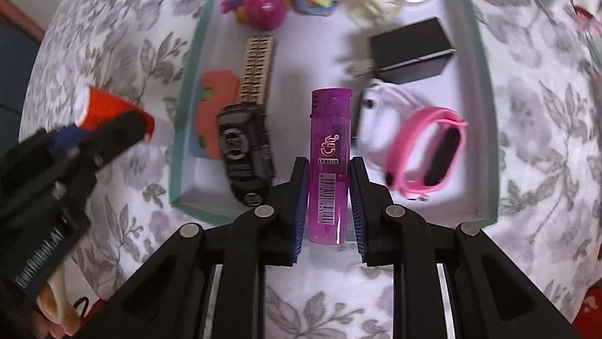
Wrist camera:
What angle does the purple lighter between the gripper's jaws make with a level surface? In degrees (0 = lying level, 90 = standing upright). 8 degrees
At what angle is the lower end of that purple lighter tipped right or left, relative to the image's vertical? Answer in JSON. {"direction": "left", "degrees": 2}
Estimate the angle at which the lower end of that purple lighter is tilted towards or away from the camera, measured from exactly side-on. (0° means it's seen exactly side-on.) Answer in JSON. {"direction": "away", "degrees": 7}
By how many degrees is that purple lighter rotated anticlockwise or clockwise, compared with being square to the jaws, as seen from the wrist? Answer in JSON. {"direction": "clockwise", "degrees": 2}
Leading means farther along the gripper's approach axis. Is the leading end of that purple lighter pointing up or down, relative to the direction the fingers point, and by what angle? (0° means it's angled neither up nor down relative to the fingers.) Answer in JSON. {"direction": "up", "degrees": 66}
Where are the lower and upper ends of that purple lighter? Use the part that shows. (326,244) and (331,88)
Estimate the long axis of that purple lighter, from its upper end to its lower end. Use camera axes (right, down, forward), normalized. [-0.03, 0.99, 0.13]
